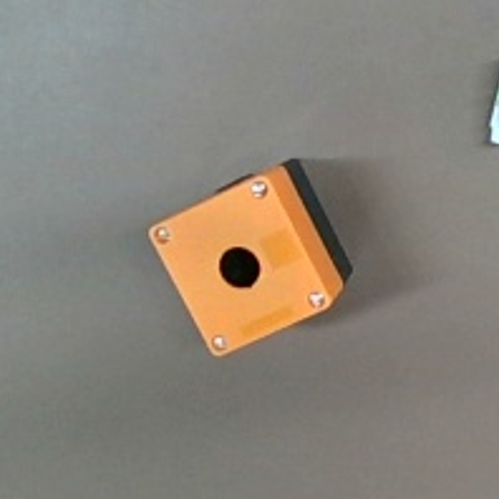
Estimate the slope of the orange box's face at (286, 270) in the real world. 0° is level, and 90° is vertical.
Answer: 1 degree
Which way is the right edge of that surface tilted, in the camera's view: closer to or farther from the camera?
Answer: closer to the camera
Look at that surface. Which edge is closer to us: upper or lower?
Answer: the upper edge
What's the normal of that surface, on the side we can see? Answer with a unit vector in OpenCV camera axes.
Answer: x=-0.28, y=0.24, z=-0.93
